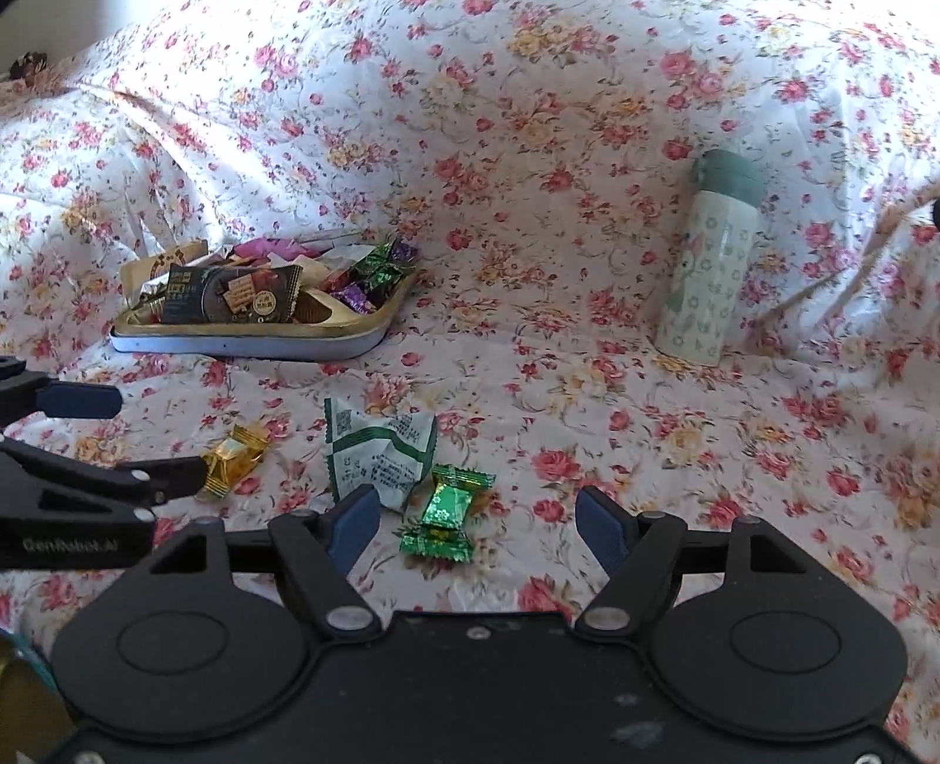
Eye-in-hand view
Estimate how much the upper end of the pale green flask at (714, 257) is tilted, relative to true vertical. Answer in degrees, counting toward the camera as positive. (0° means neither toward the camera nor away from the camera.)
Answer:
-17
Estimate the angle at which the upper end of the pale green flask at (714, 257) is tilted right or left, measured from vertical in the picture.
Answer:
Right by 15°.
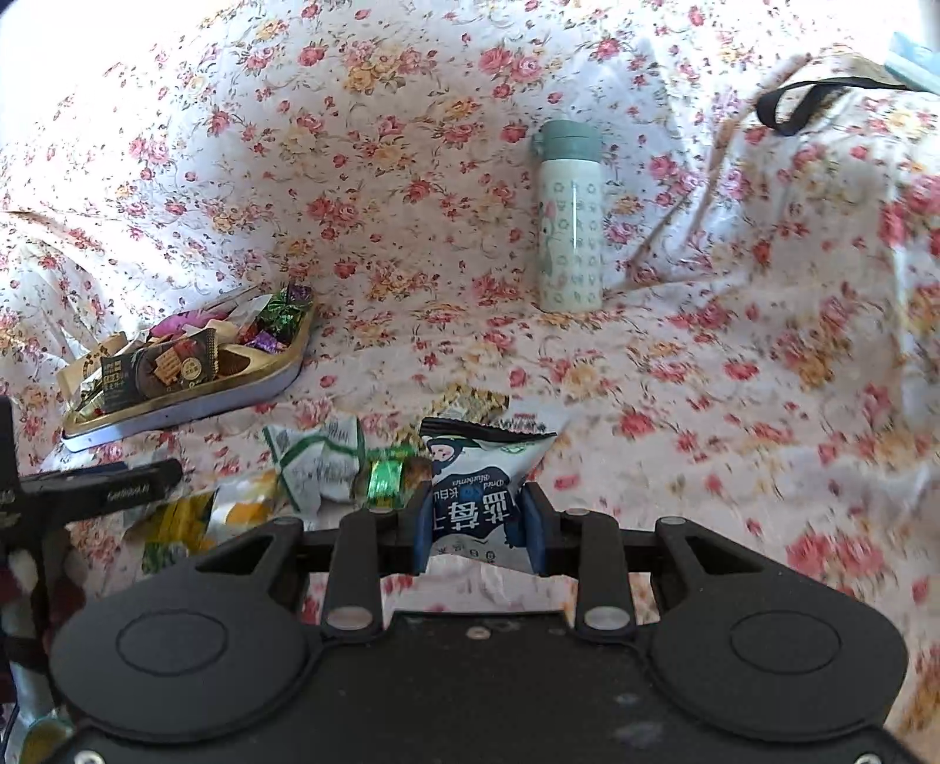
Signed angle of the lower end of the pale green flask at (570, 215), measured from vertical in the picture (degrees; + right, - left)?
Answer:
1
